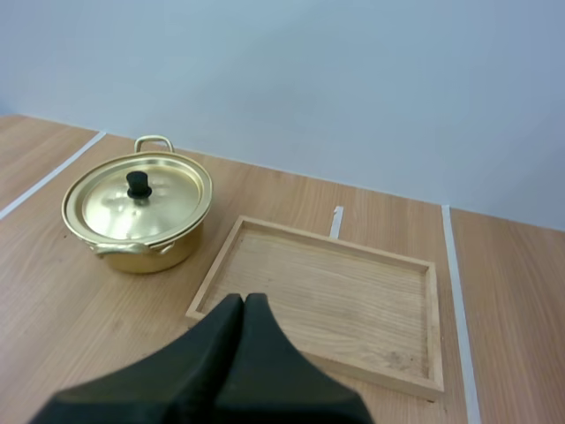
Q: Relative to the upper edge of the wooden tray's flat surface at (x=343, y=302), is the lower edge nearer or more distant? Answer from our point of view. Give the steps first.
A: Normal (right, down, forward): x=0.06, y=-0.72, z=-0.69
Result: nearer
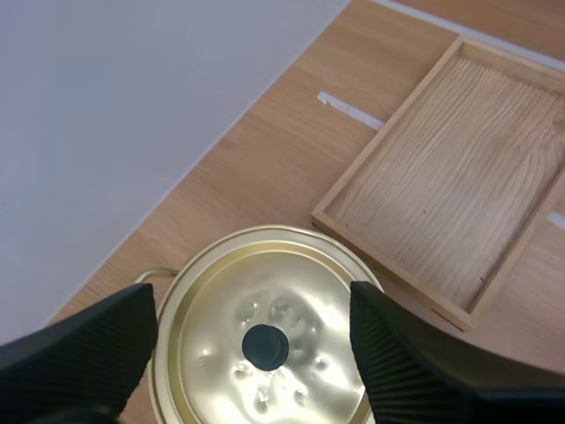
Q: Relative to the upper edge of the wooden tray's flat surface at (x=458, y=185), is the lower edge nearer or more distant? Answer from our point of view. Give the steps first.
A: Normal (right, down, forward): x=-0.17, y=-0.37, z=-0.91
Result: nearer
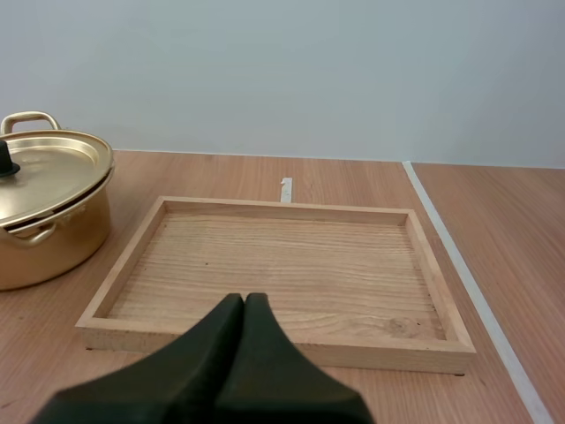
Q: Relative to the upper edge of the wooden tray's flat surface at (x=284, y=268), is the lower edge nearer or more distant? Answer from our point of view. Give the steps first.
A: Normal (right, down, forward): x=0.02, y=-0.81, z=-0.59
Result: nearer
